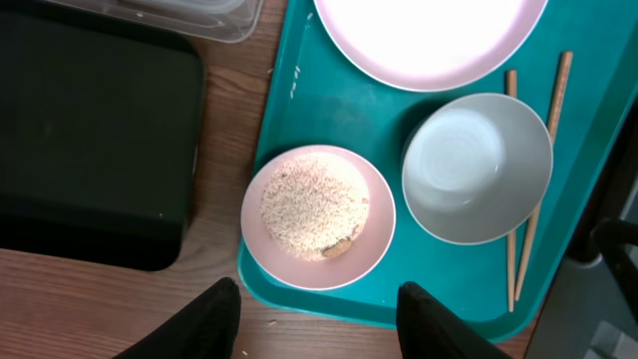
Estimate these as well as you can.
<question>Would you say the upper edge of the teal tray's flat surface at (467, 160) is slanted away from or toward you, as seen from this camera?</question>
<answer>toward</answer>
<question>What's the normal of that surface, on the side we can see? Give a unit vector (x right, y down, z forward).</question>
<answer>(0.05, 0.24, -0.97)</answer>
